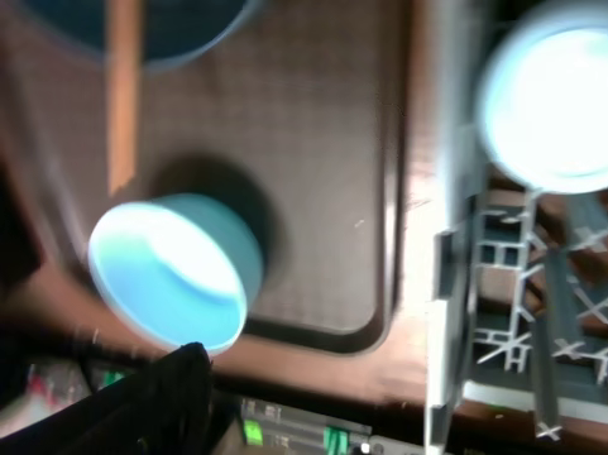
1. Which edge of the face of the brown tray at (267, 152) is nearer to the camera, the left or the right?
Right.
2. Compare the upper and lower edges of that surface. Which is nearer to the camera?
Upper.
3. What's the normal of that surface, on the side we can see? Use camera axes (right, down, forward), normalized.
[-0.42, 0.44, -0.79]
